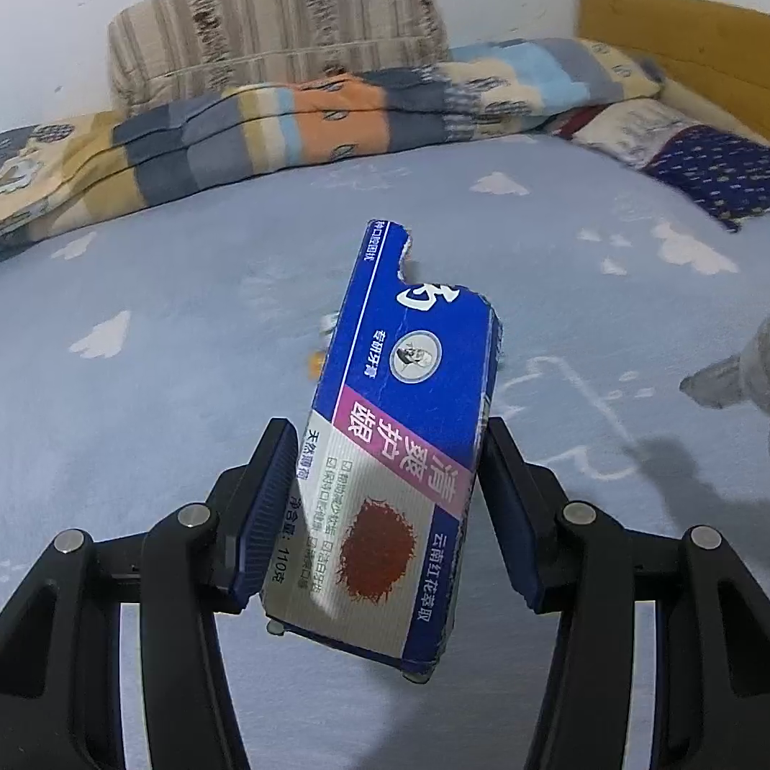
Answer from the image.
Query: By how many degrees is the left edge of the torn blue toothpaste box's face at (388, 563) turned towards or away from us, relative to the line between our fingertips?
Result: Away by 7°
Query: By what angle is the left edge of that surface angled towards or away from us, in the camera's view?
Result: Away by 6°
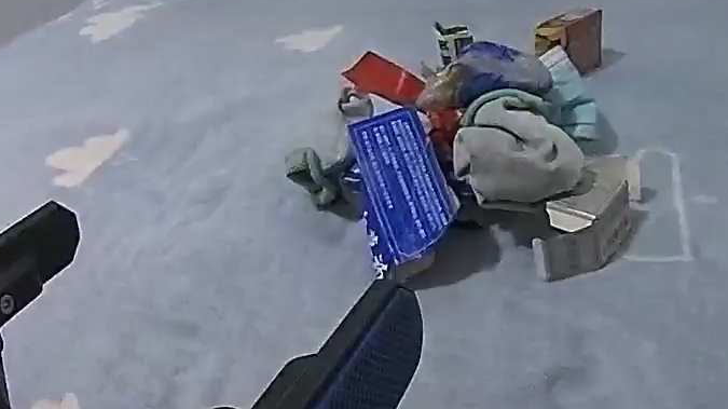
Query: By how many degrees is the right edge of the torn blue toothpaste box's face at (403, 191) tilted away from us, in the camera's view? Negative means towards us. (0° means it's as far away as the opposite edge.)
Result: -18
